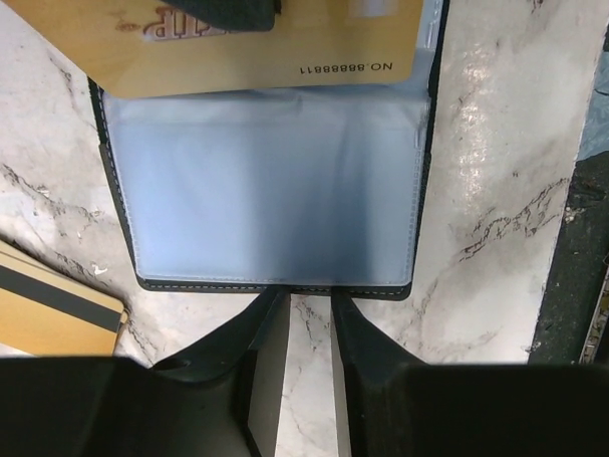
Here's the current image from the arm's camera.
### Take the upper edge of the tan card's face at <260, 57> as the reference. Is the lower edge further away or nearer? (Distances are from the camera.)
Further away.

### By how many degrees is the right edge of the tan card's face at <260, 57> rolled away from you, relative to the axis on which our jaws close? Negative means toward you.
-2

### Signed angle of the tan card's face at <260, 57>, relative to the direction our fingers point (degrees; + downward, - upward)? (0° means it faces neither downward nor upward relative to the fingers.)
28

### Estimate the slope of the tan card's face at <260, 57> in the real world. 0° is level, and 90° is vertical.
48°.

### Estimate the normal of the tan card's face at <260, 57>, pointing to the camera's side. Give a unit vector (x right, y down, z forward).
[-0.05, 0.97, -0.25]

